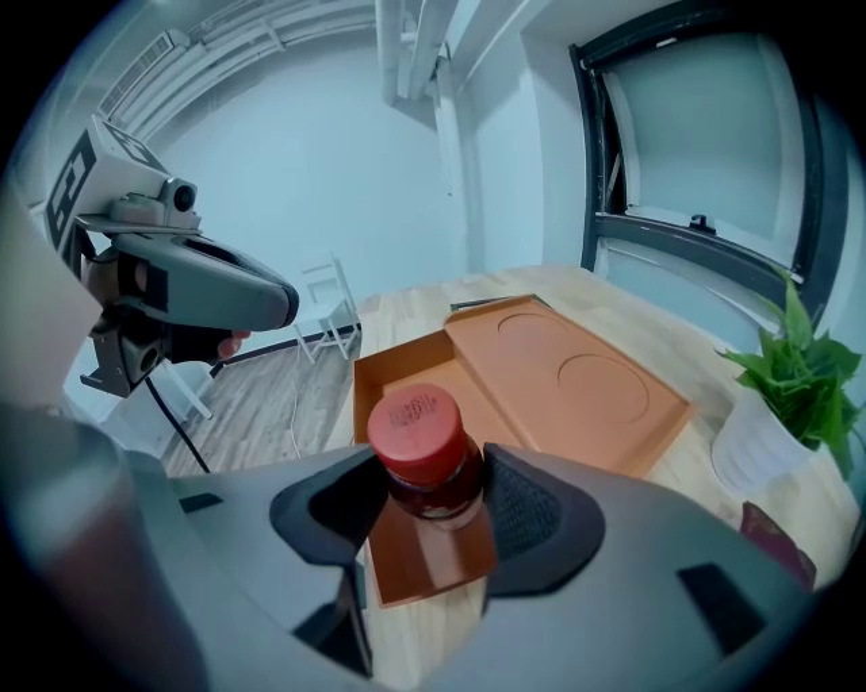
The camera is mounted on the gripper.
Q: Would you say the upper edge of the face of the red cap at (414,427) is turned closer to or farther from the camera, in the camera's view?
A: Farther from the camera
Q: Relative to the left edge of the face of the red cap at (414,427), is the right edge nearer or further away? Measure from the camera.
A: Nearer
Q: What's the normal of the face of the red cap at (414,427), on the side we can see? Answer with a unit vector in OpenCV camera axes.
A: x=-0.23, y=-0.72, z=-0.65
